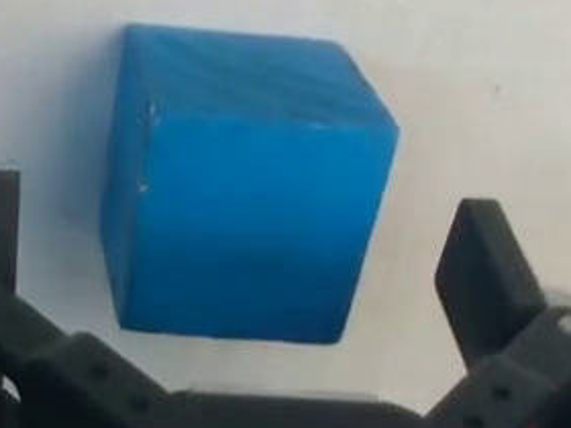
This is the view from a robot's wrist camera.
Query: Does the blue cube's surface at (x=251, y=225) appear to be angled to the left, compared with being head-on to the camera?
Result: Nope.
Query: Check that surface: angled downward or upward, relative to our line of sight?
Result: Downward.
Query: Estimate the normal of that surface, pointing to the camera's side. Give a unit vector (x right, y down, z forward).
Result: [0.19, 0.44, -0.88]
